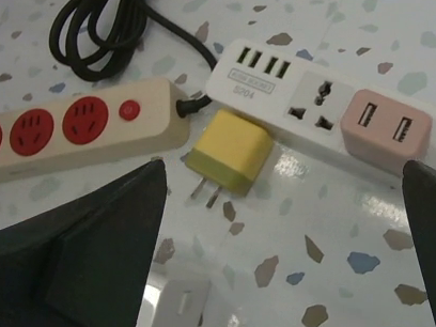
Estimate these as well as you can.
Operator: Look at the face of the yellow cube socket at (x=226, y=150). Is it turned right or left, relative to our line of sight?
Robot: Left.
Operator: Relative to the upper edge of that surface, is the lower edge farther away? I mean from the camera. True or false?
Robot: False.
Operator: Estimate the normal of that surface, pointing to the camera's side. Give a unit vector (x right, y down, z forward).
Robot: x=-0.36, y=-0.29, z=-0.89
